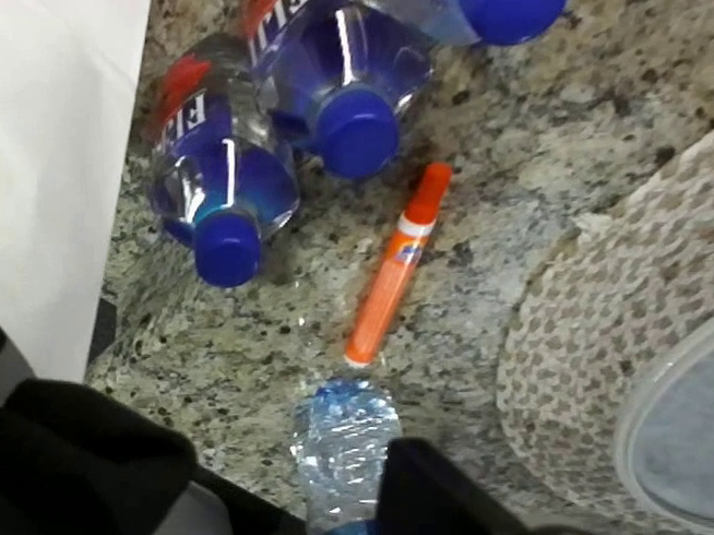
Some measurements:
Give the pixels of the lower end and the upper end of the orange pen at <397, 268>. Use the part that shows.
<355, 365> and <441, 163>
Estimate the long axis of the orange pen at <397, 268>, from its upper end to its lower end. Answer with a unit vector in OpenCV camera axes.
[-0.26, 0.78, 0.57]
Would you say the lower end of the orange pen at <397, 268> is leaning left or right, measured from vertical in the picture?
left
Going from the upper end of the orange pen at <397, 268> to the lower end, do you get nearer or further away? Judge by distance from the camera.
further away
